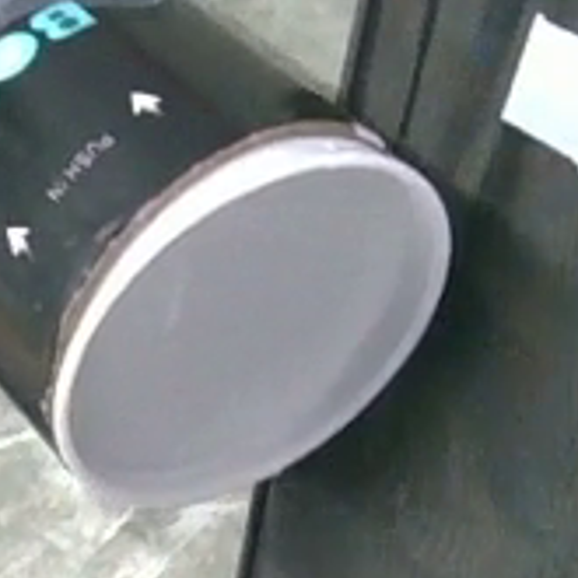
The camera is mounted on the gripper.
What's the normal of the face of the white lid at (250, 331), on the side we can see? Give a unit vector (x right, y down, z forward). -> x=0.52, y=0.55, z=-0.65
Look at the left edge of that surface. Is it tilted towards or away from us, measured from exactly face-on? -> Towards
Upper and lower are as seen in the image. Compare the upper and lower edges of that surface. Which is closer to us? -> Upper
